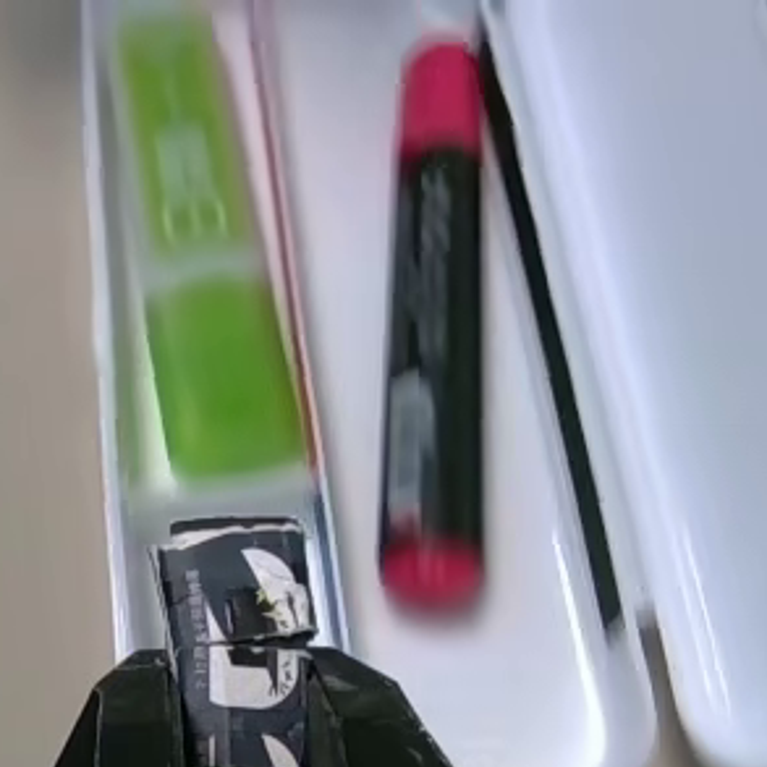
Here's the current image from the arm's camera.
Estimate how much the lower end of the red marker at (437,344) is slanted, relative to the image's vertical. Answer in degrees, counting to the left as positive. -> 2
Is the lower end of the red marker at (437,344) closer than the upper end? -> yep
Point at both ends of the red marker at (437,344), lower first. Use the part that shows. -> (427,610) and (447,43)
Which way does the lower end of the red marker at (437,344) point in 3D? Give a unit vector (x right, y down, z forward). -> (-0.03, 0.85, -0.53)
